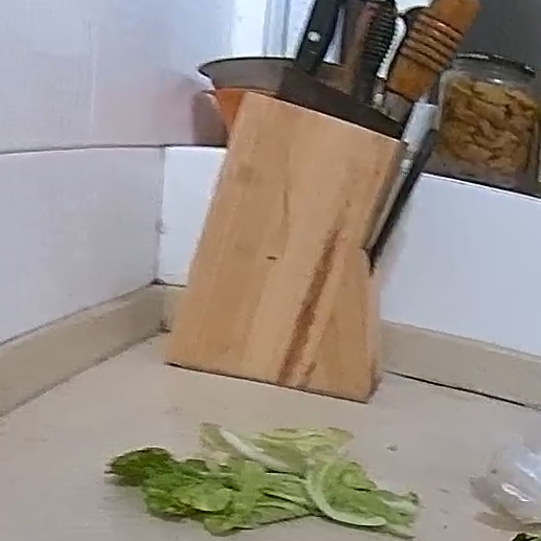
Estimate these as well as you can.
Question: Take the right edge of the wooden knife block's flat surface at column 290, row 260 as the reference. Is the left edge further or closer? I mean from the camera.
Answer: Further.

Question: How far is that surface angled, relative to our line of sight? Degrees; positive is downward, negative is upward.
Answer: 7

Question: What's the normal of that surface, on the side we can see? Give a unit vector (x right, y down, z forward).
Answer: [-0.26, 0.14, -0.96]

